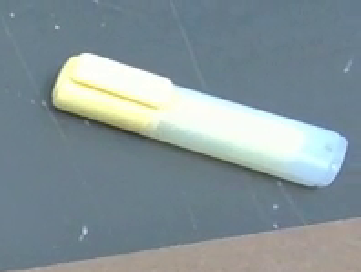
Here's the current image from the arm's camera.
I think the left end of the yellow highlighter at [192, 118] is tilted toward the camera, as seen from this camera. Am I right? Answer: Yes
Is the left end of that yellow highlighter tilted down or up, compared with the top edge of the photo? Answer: Up
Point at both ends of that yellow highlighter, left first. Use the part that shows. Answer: [59, 75] and [342, 167]
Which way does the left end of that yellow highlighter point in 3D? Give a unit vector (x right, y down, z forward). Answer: (-0.90, -0.39, -0.21)
